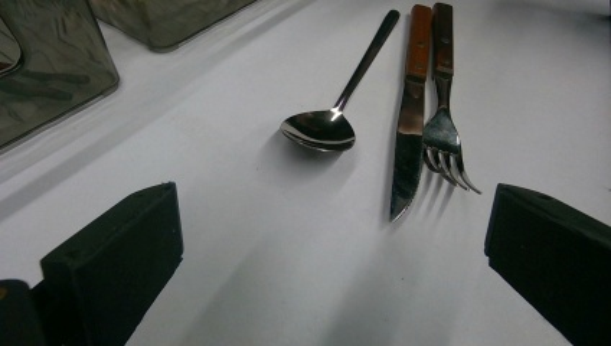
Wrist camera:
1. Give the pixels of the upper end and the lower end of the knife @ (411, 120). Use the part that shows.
(421, 4) and (402, 222)
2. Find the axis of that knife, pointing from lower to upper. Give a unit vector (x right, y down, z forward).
[0.25, -0.79, 0.56]
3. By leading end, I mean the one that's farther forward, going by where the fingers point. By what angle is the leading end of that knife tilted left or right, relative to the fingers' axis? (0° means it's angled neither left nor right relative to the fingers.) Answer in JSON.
{"direction": "right", "degrees": 18}
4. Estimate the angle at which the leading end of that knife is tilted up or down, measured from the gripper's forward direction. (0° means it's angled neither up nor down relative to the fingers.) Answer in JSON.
{"direction": "up", "degrees": 37}
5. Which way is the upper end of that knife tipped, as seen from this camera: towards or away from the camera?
away
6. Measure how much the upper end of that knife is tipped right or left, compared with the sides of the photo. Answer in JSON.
{"direction": "right", "degrees": 5}
